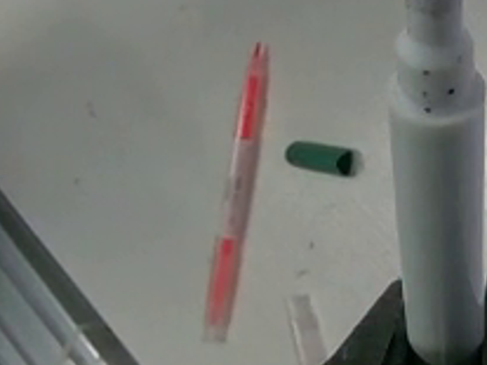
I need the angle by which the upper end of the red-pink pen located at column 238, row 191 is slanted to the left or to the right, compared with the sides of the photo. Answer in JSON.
{"direction": "right", "degrees": 10}
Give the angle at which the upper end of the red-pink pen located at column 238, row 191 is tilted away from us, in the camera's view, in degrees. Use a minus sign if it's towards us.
-11
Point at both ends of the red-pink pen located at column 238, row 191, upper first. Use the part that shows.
column 263, row 43 and column 213, row 341
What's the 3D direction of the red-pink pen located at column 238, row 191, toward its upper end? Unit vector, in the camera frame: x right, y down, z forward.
x=0.16, y=-0.97, z=-0.17
